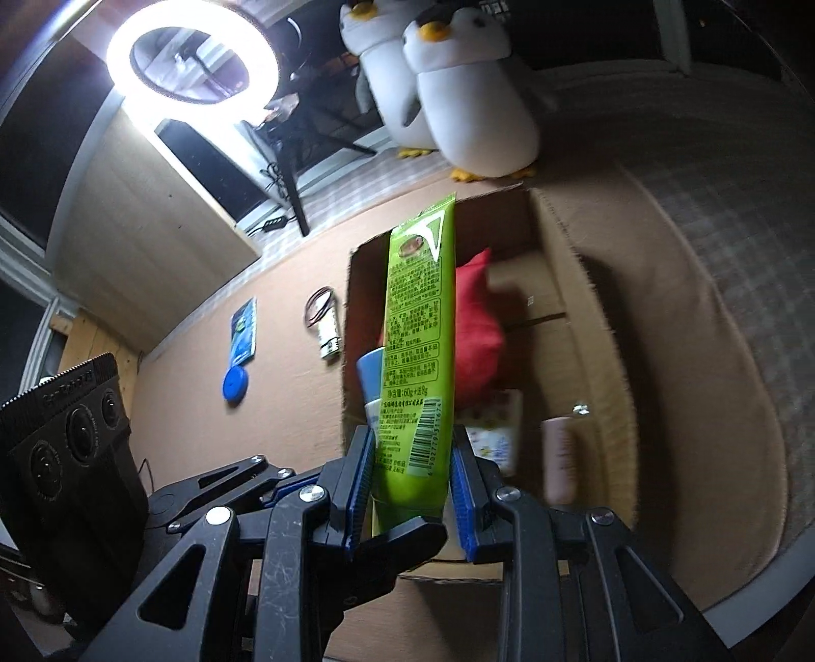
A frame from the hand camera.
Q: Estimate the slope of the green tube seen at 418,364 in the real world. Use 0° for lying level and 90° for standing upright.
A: 5 degrees
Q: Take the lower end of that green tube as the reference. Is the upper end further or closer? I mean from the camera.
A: further
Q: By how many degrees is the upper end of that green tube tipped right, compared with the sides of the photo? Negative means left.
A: 2
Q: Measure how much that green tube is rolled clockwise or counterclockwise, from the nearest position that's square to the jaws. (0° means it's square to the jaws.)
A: clockwise by 2 degrees
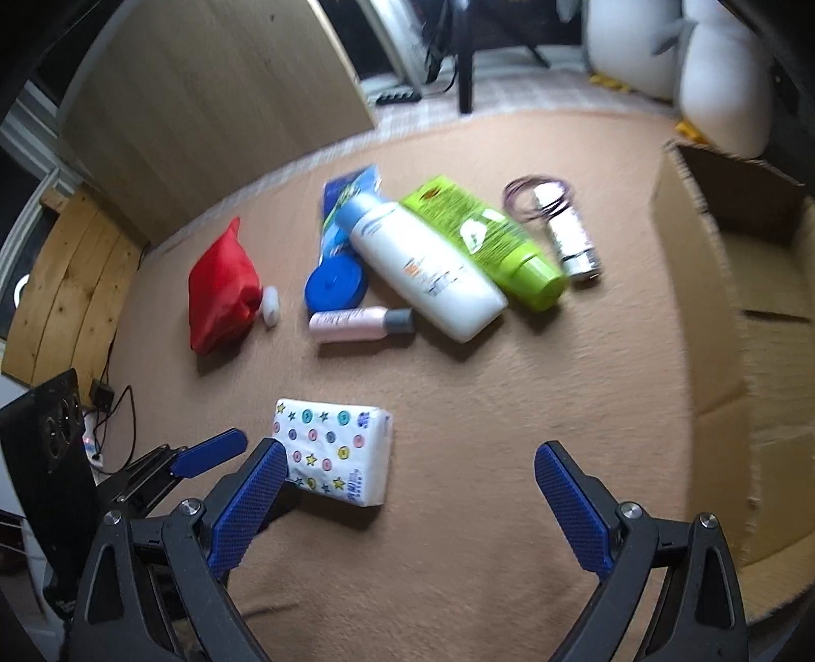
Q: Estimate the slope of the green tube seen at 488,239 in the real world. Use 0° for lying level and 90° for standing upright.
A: 8 degrees
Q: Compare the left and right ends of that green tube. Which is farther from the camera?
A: left
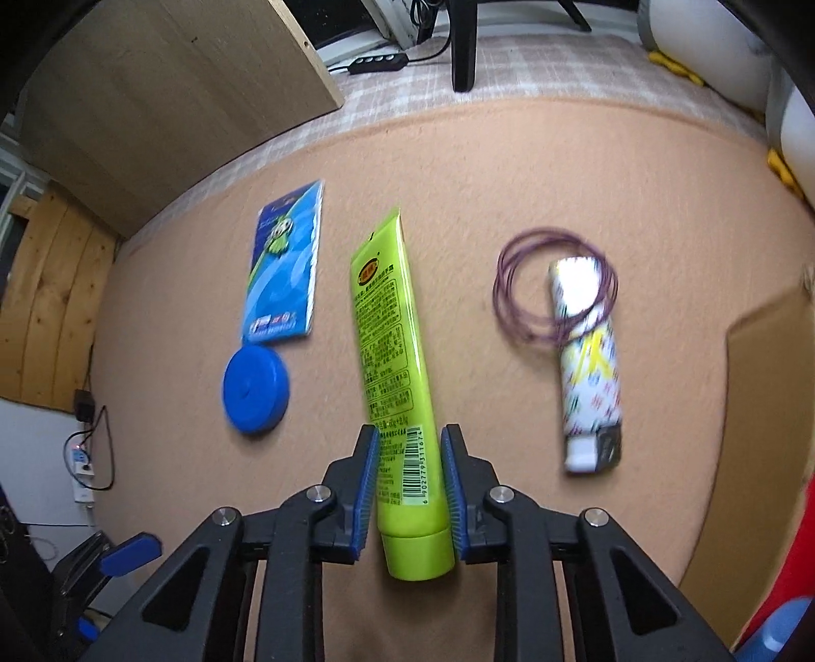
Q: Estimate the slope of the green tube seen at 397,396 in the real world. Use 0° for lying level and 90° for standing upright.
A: 2 degrees
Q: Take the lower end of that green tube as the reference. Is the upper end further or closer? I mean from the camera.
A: further
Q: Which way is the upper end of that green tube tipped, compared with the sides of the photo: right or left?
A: left
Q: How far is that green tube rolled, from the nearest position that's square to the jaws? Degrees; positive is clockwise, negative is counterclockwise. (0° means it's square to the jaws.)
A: -10
